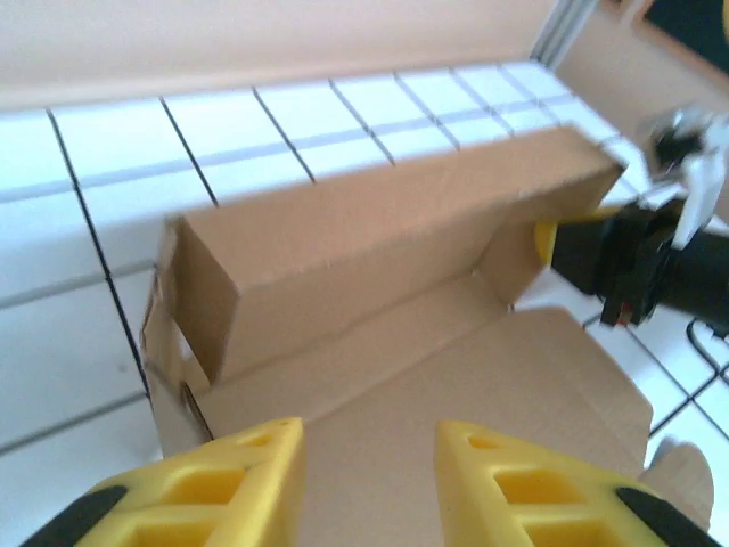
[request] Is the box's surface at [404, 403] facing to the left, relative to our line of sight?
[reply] no
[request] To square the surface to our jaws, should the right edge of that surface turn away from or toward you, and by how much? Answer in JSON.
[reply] {"turn": "toward", "degrees": 14}
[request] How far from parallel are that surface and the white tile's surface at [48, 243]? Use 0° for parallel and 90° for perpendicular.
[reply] 1 deg
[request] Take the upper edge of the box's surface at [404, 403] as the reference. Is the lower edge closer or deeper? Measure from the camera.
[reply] closer
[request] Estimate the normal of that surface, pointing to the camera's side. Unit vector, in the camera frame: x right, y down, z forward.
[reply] (0.23, -0.59, -0.77)
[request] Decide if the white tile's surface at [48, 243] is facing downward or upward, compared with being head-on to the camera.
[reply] up
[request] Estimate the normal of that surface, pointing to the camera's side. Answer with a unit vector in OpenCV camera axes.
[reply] (0.24, -0.58, -0.78)
